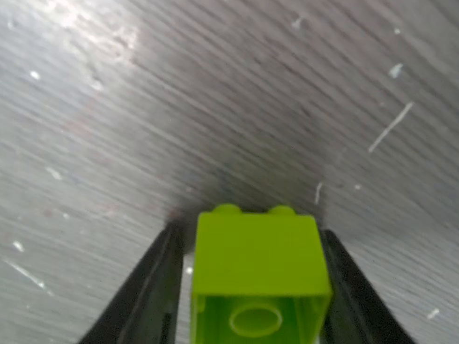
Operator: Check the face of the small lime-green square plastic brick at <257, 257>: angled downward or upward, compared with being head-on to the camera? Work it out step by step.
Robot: Normal (right, down, forward): [0.00, -0.56, -0.83]
Result: upward
